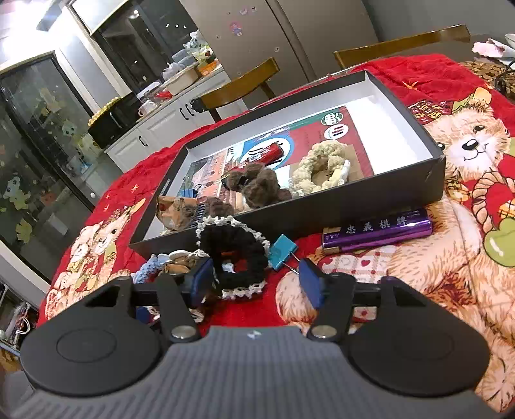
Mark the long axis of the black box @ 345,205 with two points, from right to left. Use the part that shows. 448,176 and 239,231
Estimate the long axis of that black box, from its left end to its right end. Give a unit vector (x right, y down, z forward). [0.87, -0.24, -0.42]
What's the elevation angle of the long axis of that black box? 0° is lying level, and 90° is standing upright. 0°
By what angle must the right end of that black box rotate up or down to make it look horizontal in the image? Turn it 15° down
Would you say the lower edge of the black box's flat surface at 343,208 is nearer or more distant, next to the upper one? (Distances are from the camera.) More distant
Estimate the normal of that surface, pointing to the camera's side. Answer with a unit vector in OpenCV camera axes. [-0.15, 0.69, -0.71]
